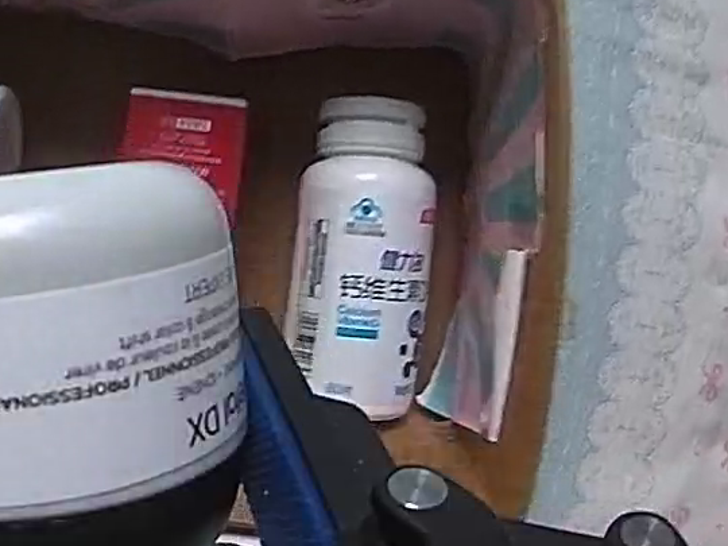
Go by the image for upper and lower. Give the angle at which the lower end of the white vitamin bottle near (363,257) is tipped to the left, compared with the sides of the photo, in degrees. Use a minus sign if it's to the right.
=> 1
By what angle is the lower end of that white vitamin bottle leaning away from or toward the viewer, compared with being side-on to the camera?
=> 1° away from the viewer
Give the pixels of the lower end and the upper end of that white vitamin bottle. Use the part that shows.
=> (357,418) and (361,96)
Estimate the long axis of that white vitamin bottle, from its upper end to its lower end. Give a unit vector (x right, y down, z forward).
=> [0.00, 1.00, 0.04]
